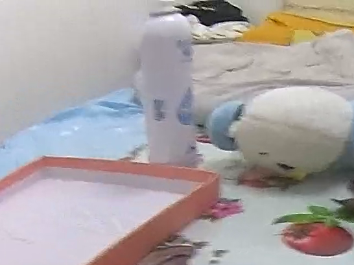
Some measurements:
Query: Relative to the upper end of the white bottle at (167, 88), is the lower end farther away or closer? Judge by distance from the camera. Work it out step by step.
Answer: Ends: lower (174, 169); upper (165, 9)
Axis, upper to lower (right, down, forward): x=0.12, y=0.96, z=0.25
Result: farther away
